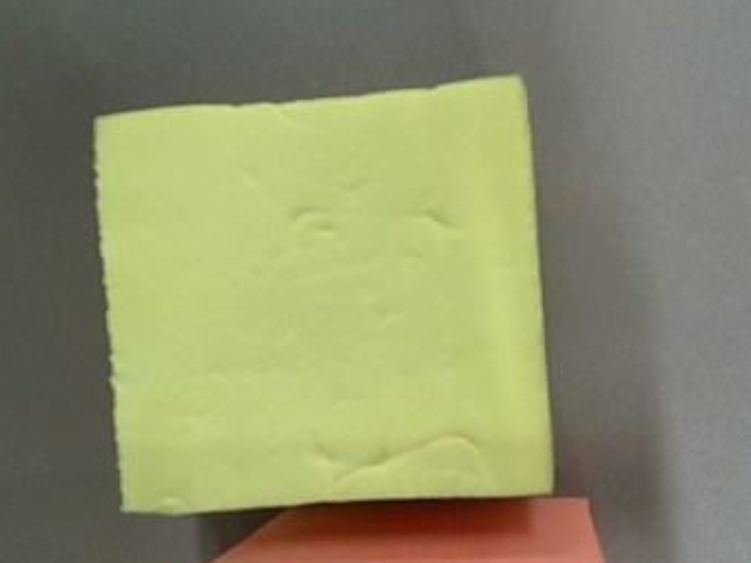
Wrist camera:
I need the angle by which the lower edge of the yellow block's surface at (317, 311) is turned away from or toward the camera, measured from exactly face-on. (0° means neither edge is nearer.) 2° toward the camera
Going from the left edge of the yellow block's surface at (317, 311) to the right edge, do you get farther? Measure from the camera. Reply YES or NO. NO
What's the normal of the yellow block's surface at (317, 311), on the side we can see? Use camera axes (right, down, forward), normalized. [-0.17, -0.07, -0.98]
